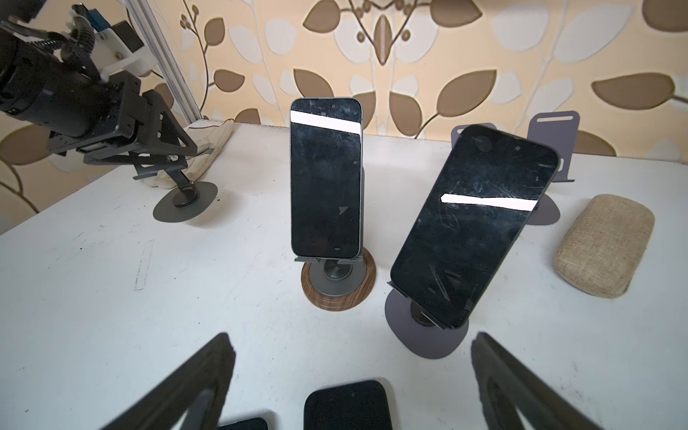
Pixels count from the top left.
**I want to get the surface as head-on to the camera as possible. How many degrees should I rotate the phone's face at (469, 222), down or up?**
Turn it 2° down.

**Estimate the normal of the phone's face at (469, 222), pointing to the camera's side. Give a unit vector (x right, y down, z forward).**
[-0.56, -0.06, -0.82]

